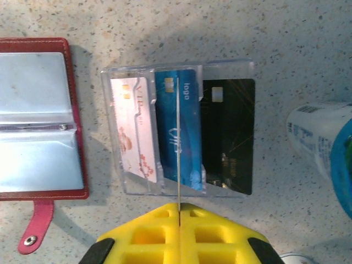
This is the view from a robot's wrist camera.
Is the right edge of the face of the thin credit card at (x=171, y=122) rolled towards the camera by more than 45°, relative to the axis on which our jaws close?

no

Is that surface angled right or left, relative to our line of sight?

left

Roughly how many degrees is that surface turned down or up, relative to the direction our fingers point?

up by 10°

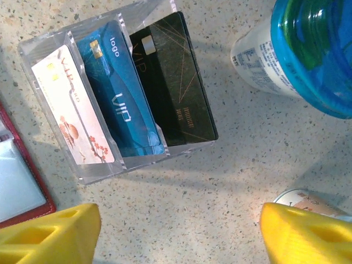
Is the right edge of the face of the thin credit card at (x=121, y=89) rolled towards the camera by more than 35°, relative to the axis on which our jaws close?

no

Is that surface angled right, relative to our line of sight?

no

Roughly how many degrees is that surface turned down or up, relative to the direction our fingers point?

up by 6°

